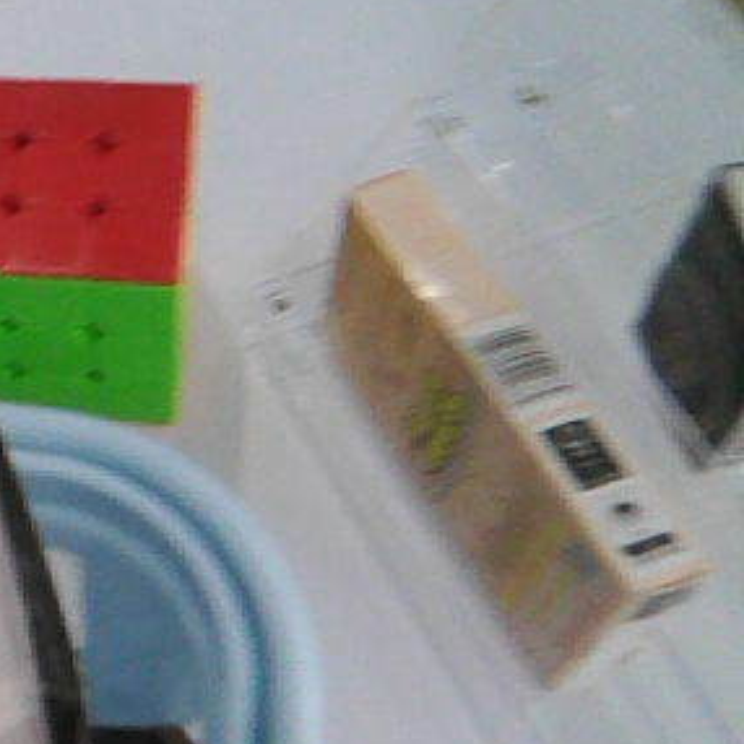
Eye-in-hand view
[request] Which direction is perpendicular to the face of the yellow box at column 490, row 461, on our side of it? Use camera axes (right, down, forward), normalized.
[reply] [-0.86, 0.34, -0.39]
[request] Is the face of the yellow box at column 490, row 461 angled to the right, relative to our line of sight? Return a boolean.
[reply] false
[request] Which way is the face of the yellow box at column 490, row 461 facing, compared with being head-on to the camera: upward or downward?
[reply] down
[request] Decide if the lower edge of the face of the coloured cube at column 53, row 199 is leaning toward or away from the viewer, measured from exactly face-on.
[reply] toward
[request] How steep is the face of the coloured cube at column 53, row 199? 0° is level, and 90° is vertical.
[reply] 1 deg
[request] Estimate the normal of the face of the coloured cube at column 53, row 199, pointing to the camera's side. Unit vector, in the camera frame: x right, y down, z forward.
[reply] [0.17, -0.55, -0.82]
